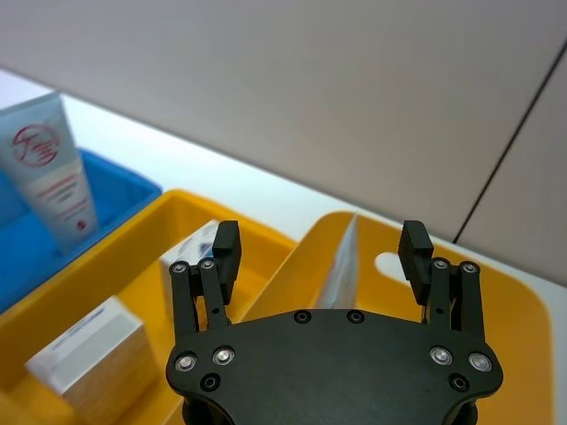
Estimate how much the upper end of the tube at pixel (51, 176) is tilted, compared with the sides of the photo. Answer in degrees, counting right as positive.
-25
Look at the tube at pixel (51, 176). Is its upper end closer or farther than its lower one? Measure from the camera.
closer
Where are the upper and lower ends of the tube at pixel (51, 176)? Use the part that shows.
(15, 98) and (83, 246)
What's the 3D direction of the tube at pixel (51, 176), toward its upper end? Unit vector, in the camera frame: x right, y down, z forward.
(0.01, -0.79, -0.62)
